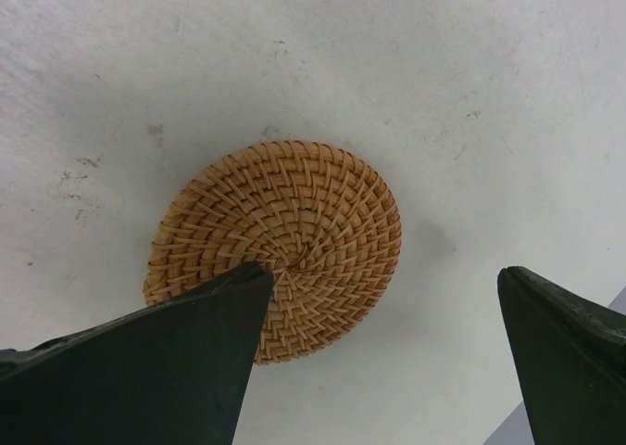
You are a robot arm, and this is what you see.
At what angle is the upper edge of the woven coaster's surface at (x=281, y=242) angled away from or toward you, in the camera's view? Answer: 27 degrees toward
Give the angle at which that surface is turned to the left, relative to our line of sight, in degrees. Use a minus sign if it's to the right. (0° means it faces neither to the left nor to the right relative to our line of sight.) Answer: -16
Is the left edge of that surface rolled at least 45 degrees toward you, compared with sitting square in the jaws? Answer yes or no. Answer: no
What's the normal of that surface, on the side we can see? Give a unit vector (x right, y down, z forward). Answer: (0.31, 0.40, -0.86)
